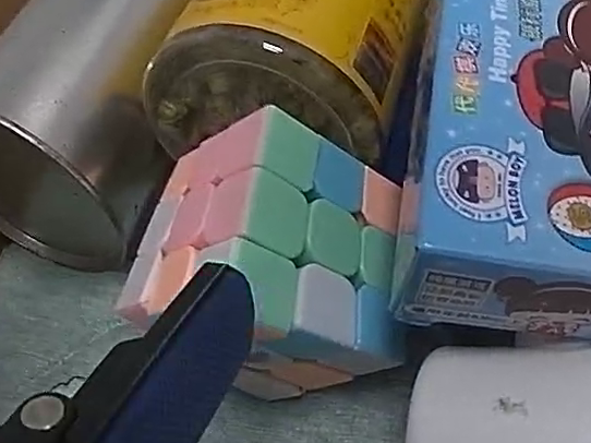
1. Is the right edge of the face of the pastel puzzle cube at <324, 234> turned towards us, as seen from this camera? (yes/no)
no
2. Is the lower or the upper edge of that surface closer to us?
lower
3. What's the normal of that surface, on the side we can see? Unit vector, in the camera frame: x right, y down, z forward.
(0.60, -0.30, -0.74)
